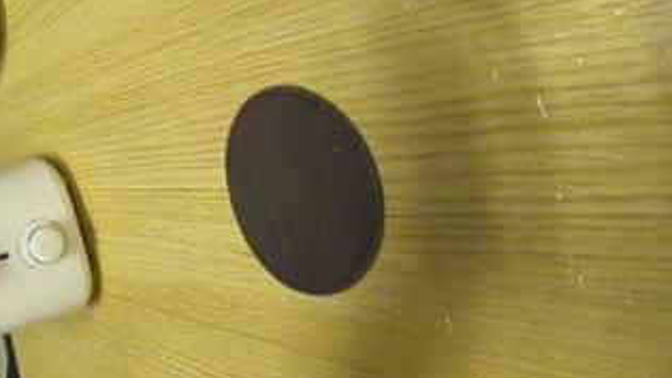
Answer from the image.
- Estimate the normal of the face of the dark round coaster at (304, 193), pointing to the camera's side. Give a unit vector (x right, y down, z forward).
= (-0.58, 0.18, -0.79)
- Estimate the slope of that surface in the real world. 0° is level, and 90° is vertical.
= 2°
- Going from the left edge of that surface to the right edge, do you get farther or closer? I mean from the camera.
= Closer
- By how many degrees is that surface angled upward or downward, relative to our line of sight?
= 14° down
